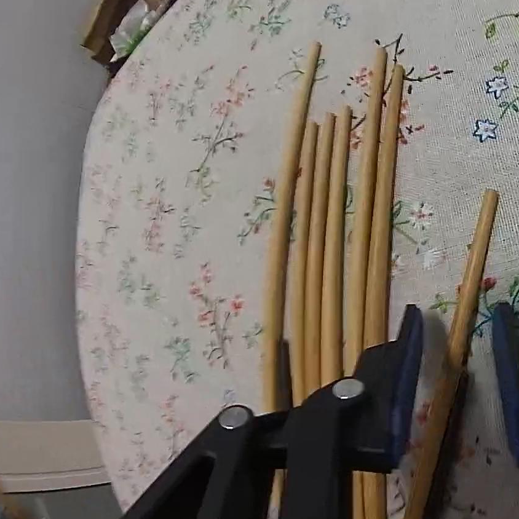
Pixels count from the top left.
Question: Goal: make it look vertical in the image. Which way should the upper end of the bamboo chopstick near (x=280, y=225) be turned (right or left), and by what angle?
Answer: Turn it 7 deg left.

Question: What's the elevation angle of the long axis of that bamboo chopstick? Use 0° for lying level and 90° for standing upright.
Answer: 1 deg.

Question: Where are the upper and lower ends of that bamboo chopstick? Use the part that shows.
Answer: (x=317, y=42) and (x=272, y=410)

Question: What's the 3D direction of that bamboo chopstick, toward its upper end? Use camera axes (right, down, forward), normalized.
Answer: x=0.11, y=-0.99, z=0.02

